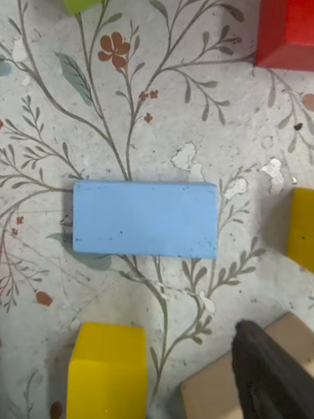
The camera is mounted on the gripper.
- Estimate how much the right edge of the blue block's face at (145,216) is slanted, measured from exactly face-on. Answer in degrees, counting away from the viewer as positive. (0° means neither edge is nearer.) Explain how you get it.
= Normal (right, down, forward): (-0.05, 0.14, -0.99)
Result: -5
